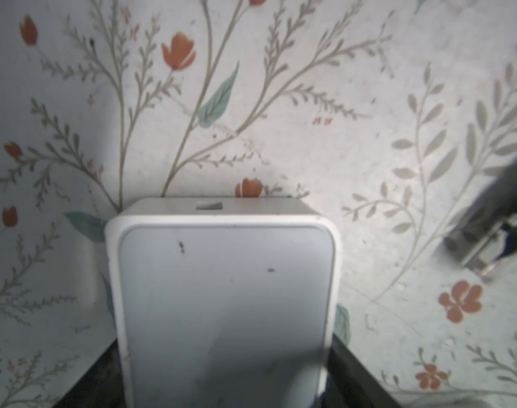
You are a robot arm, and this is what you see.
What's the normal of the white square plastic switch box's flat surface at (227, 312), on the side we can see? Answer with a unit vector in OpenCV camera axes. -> (0.16, 0.25, -0.96)
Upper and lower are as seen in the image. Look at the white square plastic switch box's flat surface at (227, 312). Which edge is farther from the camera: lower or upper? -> lower
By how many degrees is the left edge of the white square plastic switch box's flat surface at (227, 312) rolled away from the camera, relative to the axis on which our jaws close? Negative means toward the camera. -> -1
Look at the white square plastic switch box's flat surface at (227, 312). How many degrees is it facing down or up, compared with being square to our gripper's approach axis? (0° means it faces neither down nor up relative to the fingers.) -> 12 degrees up
